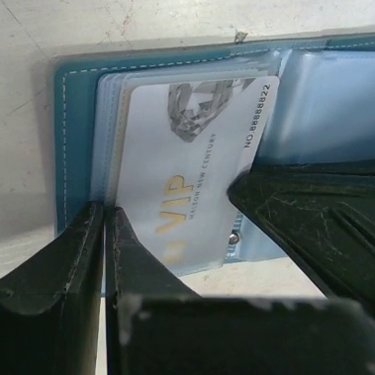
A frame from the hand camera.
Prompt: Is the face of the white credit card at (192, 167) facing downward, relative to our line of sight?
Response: yes

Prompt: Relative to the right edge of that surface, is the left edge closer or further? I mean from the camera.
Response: closer

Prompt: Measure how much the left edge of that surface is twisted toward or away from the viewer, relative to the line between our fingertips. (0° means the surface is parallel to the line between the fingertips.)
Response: 19° toward the viewer

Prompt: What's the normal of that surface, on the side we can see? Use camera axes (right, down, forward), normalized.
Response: x=0.43, y=0.55, z=-0.71

